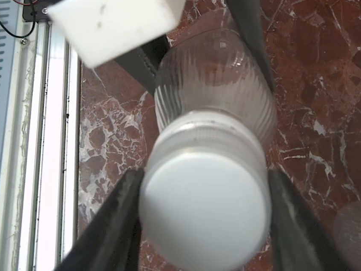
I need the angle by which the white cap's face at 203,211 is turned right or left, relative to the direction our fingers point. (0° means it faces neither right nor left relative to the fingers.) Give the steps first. Normal (right, down, forward): [-0.10, 0.49, -0.87]
Fingers: [0.07, -0.74, 0.67]
Result: 2 degrees left
